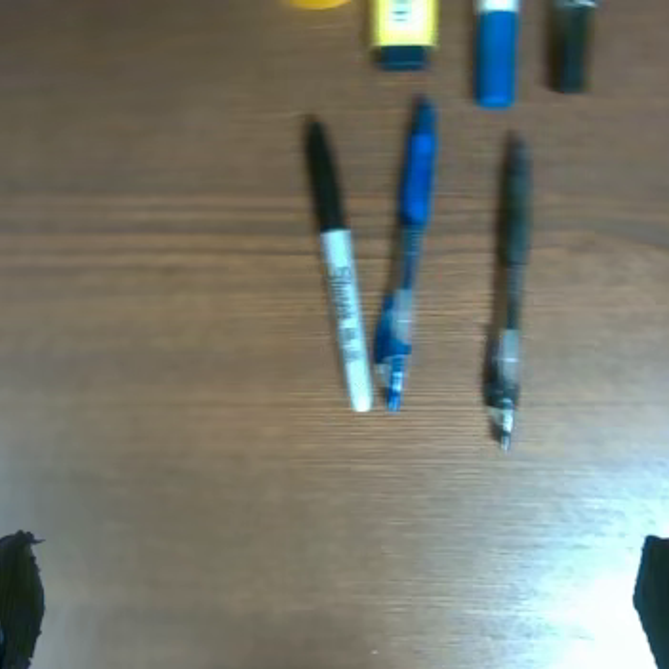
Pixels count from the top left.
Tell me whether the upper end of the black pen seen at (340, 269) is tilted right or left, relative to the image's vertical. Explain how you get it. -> Ends: upper (315, 120); lower (363, 411)
Result: Left
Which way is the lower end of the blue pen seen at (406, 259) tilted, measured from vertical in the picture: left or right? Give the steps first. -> Ends: lower (384, 409); upper (430, 98)
Result: Left
